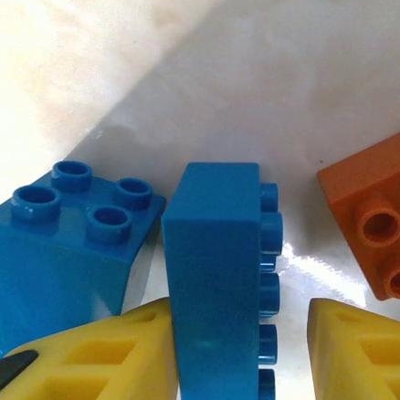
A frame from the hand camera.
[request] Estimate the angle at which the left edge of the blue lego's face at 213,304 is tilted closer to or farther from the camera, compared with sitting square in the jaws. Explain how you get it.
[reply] Normal (right, down, forward): (-0.15, 0.40, -0.90)
Line between the fingertips: (0.99, 0.01, -0.12)
Result: 2° farther from the camera
